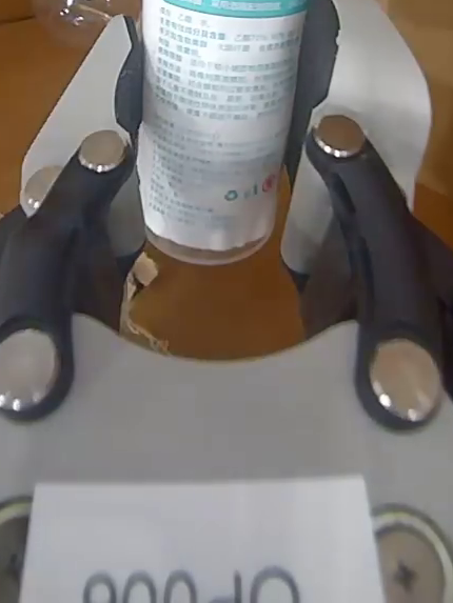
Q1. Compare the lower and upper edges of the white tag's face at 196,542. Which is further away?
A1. the upper edge

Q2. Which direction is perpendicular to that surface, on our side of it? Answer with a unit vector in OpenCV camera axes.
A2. [0.01, -0.49, -0.87]

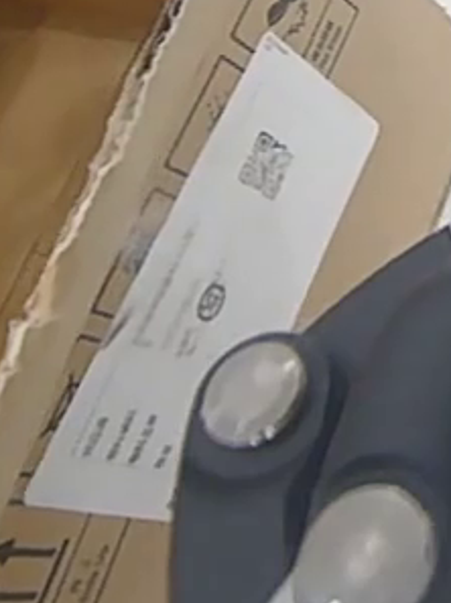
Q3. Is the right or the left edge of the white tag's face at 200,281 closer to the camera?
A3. the left edge

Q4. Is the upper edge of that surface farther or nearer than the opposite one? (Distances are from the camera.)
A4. nearer

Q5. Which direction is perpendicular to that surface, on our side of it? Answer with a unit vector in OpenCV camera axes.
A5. [0.75, 0.30, -0.58]

